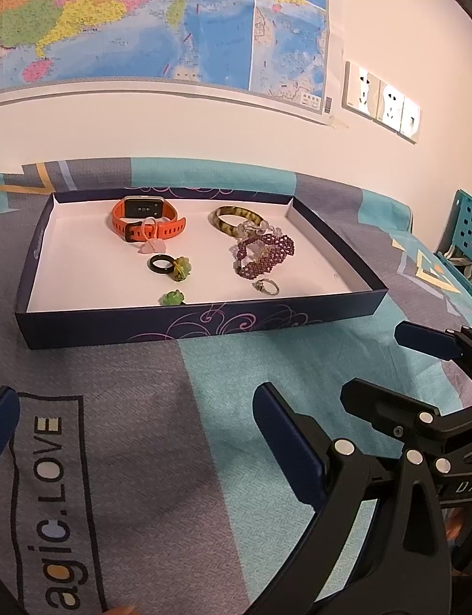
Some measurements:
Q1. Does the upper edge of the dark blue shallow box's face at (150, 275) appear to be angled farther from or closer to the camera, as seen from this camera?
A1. farther from the camera

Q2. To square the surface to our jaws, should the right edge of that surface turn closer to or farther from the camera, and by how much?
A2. turn it 1 degree closer to the camera

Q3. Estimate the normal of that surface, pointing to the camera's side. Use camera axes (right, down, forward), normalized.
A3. (0.27, -0.70, -0.66)

